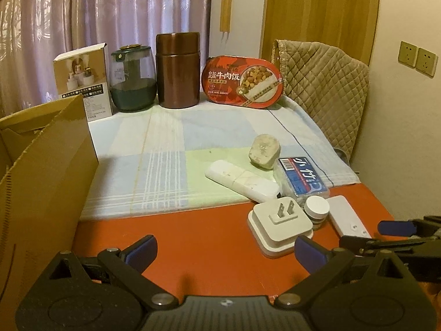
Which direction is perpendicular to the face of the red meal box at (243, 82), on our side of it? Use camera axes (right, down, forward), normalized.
x=-0.21, y=0.33, z=-0.92
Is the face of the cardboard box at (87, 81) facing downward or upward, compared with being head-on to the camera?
Down.
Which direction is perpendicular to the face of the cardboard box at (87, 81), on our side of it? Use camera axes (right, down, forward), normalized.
x=0.42, y=0.56, z=-0.71
